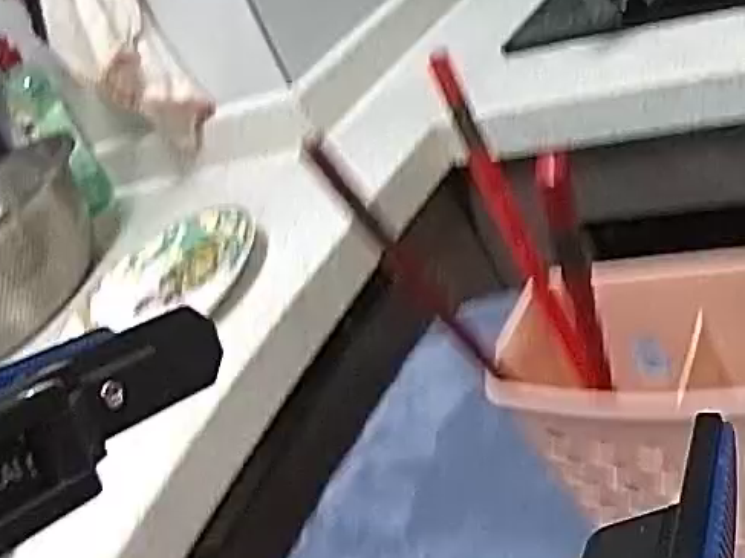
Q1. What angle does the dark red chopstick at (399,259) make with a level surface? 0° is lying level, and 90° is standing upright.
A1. 83°

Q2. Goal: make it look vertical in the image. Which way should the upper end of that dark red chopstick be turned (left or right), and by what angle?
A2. turn it right by 39°

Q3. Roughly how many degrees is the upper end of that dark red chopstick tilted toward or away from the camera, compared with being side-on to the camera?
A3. toward the camera by 26°

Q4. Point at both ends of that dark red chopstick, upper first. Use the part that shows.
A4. (306,138) and (498,377)

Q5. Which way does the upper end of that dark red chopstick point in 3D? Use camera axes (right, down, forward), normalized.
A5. [-0.59, -0.69, -0.42]

